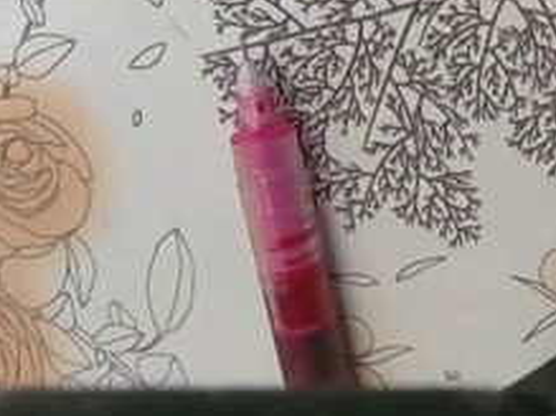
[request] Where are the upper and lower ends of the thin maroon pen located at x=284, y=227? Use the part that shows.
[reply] x=247, y=61 and x=322, y=393
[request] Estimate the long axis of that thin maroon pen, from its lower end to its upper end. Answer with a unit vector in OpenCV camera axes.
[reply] x=-0.21, y=-0.94, z=-0.28
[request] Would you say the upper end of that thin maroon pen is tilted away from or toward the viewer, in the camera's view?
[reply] Toward.
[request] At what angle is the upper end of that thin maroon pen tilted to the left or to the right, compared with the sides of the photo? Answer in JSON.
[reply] {"direction": "left", "degrees": 13}
